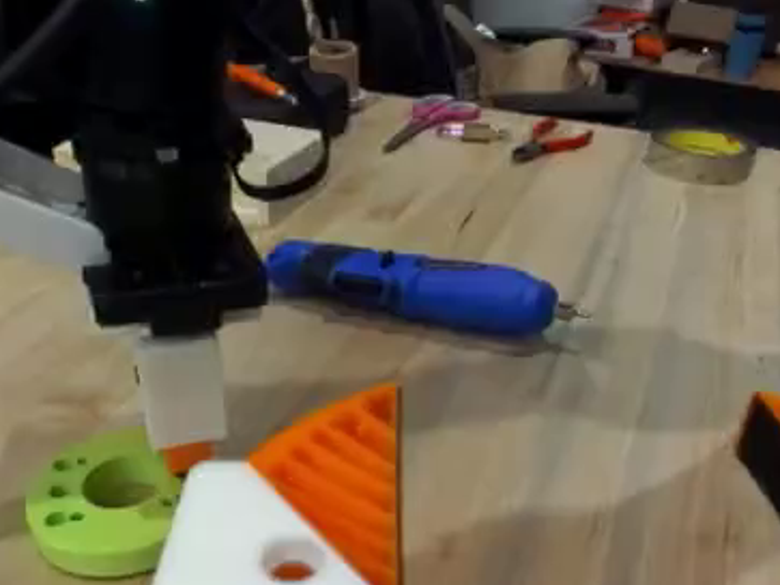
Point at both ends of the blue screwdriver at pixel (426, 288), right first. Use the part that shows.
(587, 317) and (267, 260)

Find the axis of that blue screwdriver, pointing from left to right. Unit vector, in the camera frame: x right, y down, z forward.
[0.94, 0.17, -0.31]

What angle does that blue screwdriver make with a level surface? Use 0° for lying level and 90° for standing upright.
2°.

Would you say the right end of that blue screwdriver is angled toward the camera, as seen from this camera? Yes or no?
Yes.

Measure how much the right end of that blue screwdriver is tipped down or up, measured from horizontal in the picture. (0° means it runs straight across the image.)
10° down.

